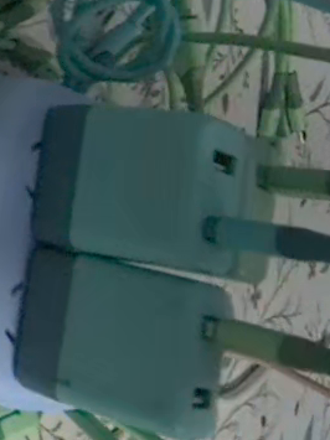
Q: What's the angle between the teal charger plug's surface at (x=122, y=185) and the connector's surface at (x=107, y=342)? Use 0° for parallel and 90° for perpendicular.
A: 5 deg
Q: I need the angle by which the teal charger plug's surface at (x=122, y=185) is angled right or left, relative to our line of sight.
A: 24 deg left
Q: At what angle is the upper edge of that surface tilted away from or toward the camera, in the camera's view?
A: 15 deg away from the camera
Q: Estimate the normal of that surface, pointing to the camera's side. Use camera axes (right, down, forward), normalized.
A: [-0.37, -0.21, -0.91]
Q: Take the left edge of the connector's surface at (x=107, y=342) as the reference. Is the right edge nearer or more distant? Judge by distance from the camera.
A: nearer
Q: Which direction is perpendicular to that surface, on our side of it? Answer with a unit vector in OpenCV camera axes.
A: [-0.34, -0.13, -0.93]
